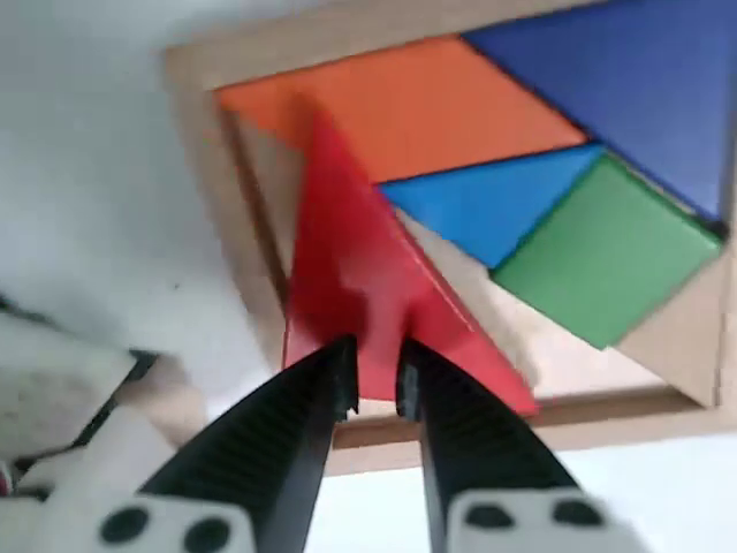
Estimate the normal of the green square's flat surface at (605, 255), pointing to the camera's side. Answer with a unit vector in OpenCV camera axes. x=-0.03, y=0.47, z=-0.88
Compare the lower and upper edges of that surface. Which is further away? lower
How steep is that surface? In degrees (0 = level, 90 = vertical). 1°
